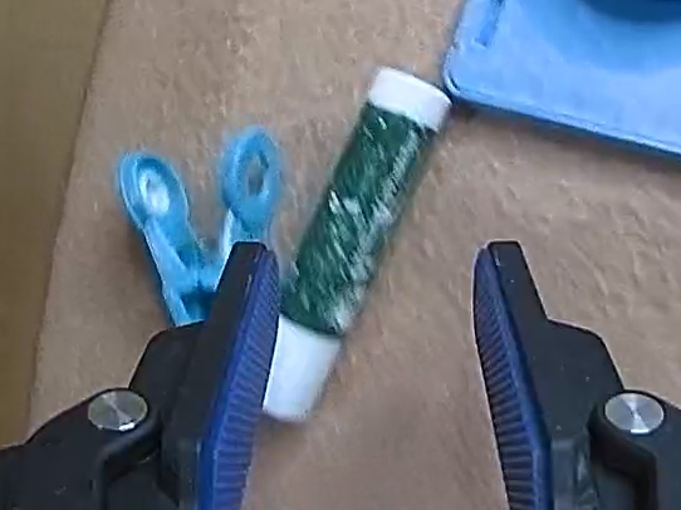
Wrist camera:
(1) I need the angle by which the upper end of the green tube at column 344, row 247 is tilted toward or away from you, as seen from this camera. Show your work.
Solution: Ends: upper column 411, row 75; lower column 276, row 418
Axis, lower to upper (right, down, forward): x=0.36, y=-0.92, z=-0.13
Result: Toward by 7 degrees
